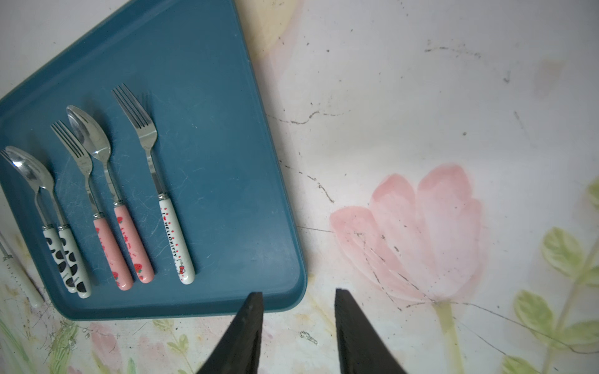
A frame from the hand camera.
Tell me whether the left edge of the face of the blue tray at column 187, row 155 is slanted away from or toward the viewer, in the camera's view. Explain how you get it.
Normal (right, down, forward): x=-0.26, y=0.20, z=-0.94
Result: away
